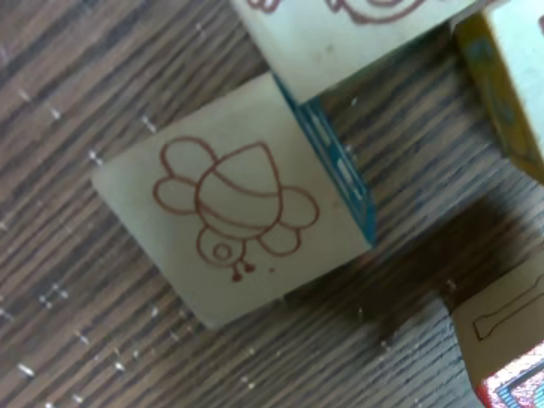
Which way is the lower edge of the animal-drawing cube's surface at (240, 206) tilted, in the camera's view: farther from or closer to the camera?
Farther.
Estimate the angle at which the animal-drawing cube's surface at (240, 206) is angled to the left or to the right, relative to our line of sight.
Left by 15°.
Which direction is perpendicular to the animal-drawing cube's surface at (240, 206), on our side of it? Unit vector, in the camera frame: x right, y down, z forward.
x=-0.19, y=0.24, z=-0.95
